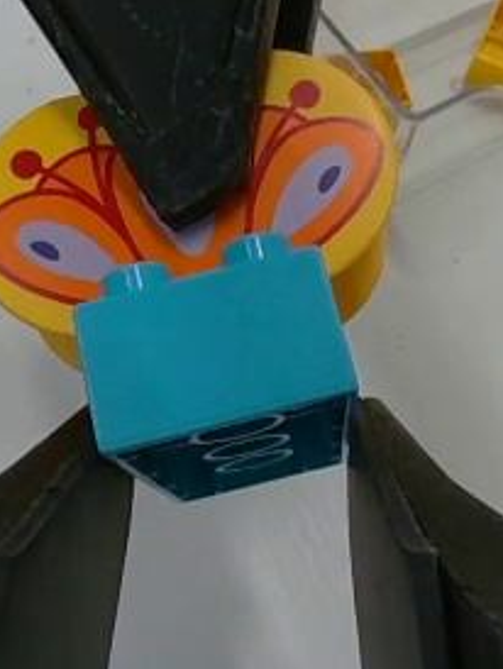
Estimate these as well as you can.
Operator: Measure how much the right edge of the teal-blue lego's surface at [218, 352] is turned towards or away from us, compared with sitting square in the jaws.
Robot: 3° towards us
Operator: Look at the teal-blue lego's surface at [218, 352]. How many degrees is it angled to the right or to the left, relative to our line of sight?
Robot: 7° to the left
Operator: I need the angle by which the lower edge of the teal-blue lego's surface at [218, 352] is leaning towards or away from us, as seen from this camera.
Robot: 14° towards us
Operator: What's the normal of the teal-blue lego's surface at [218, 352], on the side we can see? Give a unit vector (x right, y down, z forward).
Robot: (-0.09, -0.26, -0.96)
